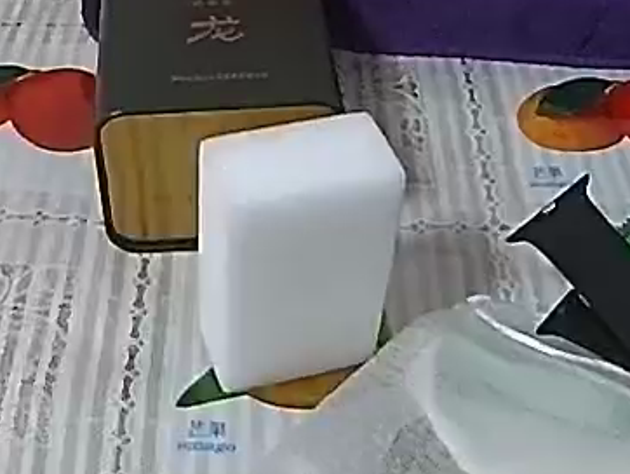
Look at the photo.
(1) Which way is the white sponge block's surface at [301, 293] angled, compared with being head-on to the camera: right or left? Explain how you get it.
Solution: Normal (right, down, forward): x=0.27, y=0.68, z=-0.68
Result: Right.
